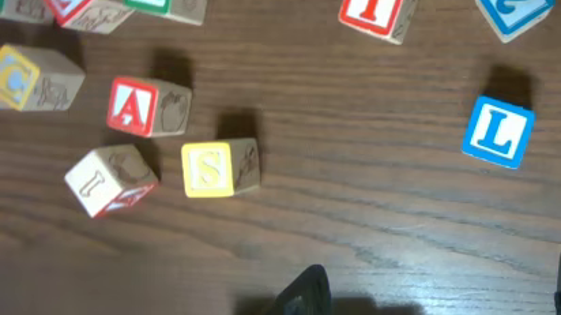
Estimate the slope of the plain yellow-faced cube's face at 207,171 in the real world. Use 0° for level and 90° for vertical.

2 deg.

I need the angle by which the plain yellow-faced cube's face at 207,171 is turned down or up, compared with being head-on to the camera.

11 deg down.

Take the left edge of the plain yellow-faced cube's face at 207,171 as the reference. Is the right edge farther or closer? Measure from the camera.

Closer.

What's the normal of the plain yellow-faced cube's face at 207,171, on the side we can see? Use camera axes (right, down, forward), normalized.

x=-0.44, y=0.13, z=-0.89

